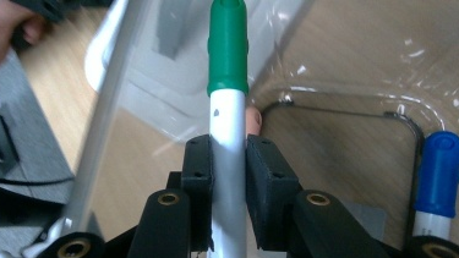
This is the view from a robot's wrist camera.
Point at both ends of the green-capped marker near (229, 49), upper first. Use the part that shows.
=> (230, 0) and (228, 94)
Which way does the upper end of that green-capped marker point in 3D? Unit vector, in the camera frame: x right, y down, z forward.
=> x=0.01, y=-0.98, z=0.20
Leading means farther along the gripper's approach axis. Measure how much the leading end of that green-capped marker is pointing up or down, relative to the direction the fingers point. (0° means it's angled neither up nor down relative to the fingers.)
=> Up by 65°.
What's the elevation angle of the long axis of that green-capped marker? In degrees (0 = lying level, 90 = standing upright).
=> 2°.
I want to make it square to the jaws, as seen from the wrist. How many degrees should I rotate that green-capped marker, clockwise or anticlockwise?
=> Turn it anticlockwise by 1°.
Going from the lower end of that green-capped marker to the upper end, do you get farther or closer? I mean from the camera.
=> Farther.
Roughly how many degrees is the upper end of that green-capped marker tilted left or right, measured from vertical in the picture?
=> Right by 1°.
